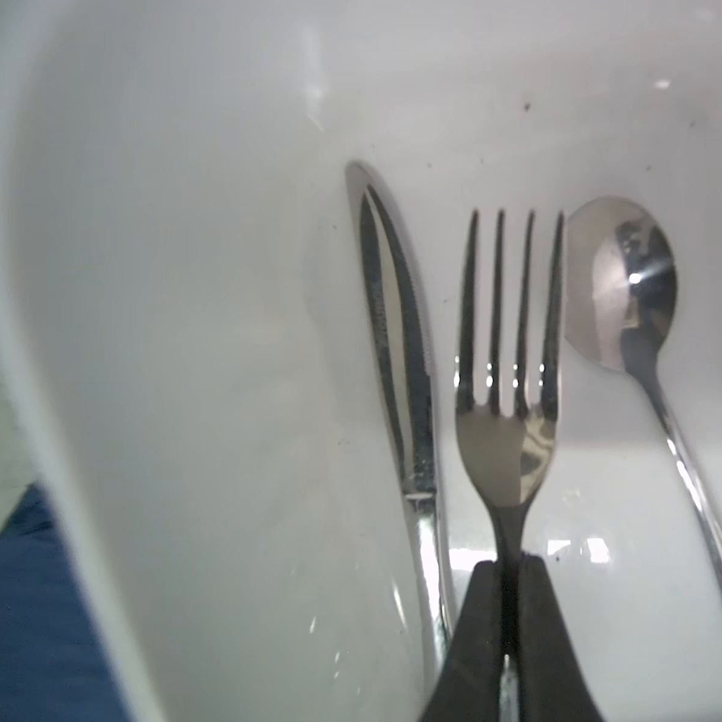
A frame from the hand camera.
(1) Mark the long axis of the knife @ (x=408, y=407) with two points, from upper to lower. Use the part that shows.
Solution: (x=373, y=161) and (x=448, y=682)
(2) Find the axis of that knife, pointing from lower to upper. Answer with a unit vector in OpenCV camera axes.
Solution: [-0.16, -0.97, -0.16]
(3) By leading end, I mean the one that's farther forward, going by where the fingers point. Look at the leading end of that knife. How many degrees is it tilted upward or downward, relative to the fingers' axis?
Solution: up by 73°
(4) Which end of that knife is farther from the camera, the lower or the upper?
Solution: lower
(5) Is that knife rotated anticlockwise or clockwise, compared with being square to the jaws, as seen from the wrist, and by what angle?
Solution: anticlockwise by 6°
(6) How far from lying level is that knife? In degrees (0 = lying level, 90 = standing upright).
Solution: 0°
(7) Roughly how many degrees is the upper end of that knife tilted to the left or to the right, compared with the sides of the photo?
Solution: left by 8°
